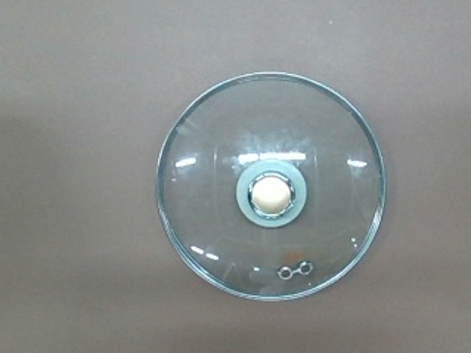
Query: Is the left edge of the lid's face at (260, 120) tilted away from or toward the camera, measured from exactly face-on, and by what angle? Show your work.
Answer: Normal (right, down, forward): [-0.07, 0.06, -1.00]
Result: 2 degrees away from the camera.
